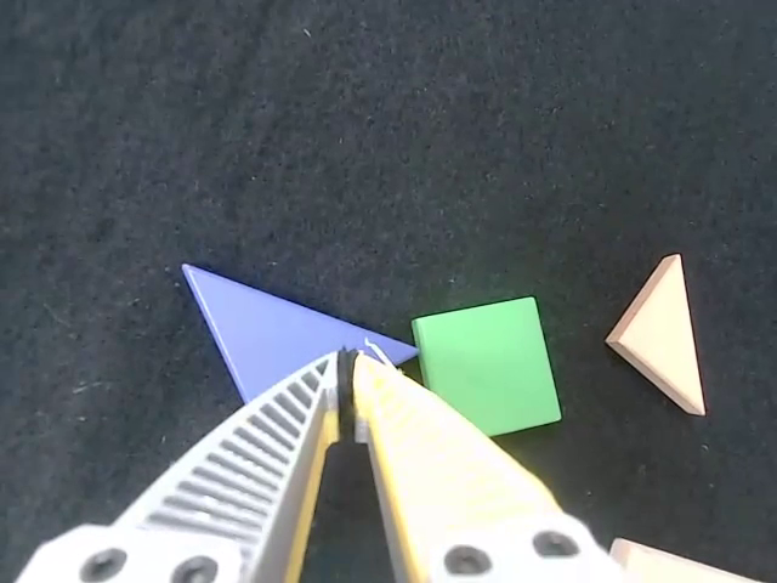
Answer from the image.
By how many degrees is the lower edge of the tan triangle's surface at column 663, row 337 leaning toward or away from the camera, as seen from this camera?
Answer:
Toward by 2°.
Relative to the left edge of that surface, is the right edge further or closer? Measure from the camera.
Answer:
Further.
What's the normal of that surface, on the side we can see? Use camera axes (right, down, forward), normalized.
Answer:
x=0.22, y=-0.09, z=-0.97
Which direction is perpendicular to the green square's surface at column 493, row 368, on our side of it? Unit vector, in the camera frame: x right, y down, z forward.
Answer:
x=0.17, y=-0.12, z=-0.98
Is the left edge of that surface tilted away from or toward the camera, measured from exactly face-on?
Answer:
Toward.
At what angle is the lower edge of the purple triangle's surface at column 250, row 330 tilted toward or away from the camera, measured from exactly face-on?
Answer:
Toward by 6°.
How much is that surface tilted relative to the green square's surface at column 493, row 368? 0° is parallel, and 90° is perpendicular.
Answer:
4°.
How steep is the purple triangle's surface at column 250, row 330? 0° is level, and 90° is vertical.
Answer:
5°.
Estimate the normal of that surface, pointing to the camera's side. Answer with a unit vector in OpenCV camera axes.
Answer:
x=0.12, y=-0.17, z=-0.98
